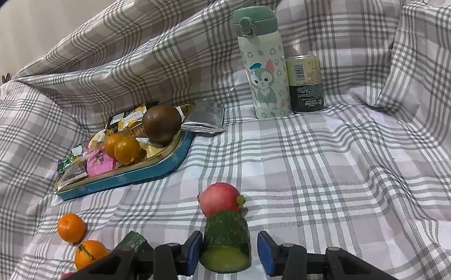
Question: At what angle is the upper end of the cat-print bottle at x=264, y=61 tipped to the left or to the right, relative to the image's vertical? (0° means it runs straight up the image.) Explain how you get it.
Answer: Ends: upper x=252, y=6; lower x=273, y=117
Result: To the left by 11 degrees.

